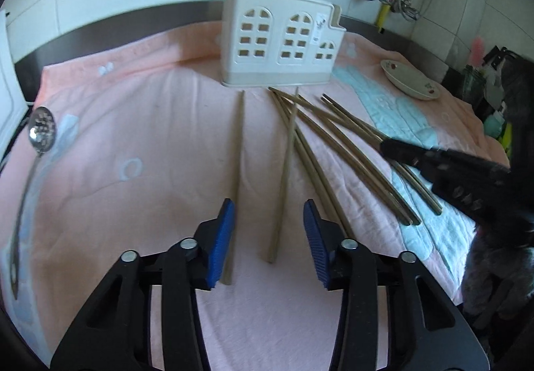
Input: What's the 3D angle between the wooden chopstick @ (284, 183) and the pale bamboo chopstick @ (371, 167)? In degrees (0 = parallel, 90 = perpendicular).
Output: 40°
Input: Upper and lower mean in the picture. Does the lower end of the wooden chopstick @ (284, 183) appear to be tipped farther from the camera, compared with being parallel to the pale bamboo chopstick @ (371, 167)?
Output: no
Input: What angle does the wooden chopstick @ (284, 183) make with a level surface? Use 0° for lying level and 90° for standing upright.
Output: 0°
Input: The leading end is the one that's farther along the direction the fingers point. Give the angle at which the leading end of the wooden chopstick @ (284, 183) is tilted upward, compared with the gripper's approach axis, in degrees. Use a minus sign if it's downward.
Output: 31
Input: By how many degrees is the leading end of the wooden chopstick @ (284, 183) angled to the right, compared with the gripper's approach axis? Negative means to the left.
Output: 11
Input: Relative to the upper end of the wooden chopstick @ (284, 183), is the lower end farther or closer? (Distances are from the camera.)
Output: closer
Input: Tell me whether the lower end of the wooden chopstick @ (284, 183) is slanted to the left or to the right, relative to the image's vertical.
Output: left
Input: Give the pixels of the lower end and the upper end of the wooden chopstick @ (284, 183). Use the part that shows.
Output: (271, 263) and (295, 103)
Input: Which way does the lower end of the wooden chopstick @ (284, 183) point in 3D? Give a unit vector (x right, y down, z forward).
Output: [-0.17, 0.81, -0.56]
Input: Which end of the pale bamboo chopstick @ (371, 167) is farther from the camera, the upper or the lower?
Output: upper
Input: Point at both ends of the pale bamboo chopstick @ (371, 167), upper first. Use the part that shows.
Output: (318, 114) and (419, 224)
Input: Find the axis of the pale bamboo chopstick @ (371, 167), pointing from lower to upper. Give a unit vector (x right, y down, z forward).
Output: [-0.50, -0.76, 0.42]
